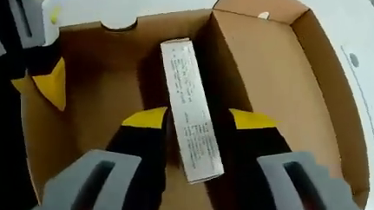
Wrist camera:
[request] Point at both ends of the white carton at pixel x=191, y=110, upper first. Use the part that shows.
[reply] x=175, y=39 and x=208, y=180
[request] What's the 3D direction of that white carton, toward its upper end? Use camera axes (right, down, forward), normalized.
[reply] (-0.21, -0.96, 0.18)
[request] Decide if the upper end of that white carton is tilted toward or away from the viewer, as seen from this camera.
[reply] Away.
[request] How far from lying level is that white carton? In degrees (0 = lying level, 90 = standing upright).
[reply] 1°.
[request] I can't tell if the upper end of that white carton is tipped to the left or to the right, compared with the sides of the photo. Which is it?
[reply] Left.
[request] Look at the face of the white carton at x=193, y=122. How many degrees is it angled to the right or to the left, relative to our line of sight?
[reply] 12° right.
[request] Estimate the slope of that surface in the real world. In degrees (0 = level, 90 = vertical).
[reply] 2°.
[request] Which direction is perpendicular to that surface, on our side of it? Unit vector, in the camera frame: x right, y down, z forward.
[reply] (0.18, -0.23, -0.96)
